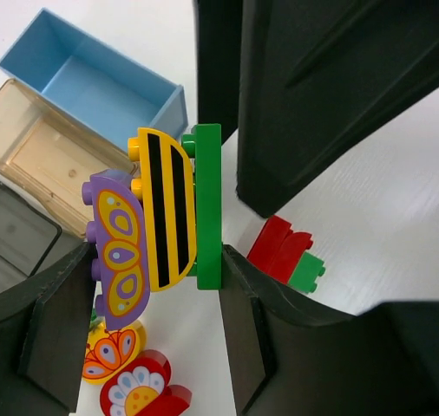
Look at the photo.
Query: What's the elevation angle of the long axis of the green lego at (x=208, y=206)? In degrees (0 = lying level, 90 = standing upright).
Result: 21 degrees
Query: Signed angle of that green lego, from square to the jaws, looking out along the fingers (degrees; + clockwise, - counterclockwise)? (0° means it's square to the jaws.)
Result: -4
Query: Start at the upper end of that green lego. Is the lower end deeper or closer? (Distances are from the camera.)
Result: Deeper
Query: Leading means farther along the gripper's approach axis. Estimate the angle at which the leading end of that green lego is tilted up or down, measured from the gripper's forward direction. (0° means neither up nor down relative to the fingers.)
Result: 50 degrees up
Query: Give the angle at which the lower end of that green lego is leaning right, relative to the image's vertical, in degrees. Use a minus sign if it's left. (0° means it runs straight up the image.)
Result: 3
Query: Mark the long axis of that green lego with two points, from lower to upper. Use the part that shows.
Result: (x=211, y=289) and (x=204, y=124)
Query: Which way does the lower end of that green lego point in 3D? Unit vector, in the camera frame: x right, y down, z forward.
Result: (0.04, 0.98, 0.17)
